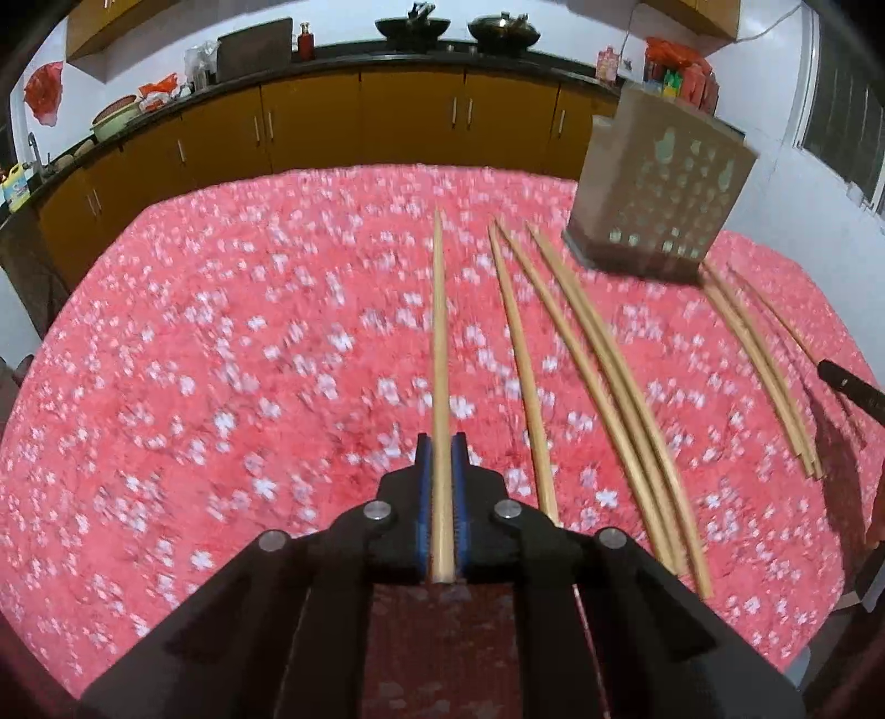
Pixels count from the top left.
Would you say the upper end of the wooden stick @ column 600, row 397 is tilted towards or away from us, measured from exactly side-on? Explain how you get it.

Ends: upper column 504, row 230; lower column 669, row 572
Axis, lower to upper (right, down, forward): (-0.20, -0.77, 0.61)
Result: Away from us

